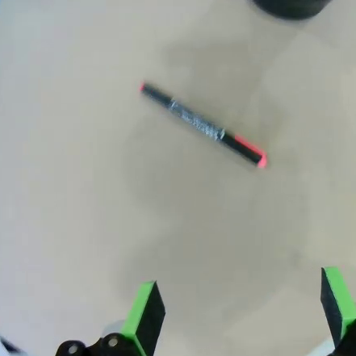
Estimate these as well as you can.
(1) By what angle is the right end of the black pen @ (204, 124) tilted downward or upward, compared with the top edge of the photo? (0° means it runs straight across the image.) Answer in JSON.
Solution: {"direction": "down", "degrees": 31}
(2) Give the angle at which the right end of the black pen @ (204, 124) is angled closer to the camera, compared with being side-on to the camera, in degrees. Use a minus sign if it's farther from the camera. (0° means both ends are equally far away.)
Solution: -1
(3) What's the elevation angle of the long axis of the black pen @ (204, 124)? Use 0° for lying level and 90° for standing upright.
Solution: 0 degrees
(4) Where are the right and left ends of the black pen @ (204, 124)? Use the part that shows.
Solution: (266, 163) and (140, 87)
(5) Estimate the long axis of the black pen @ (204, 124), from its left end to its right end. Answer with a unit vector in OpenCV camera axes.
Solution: [0.86, 0.50, 0.03]
